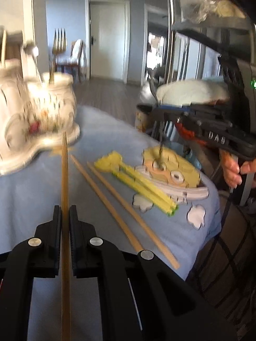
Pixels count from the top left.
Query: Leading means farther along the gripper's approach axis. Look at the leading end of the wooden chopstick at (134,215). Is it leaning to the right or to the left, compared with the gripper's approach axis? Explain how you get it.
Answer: Ends: upper (87,163); lower (178,267)
Axis, lower to upper (right, down, forward): (-0.67, -0.60, 0.44)
Fingers: (-0.38, -0.26, 0.89)
Result: To the left.
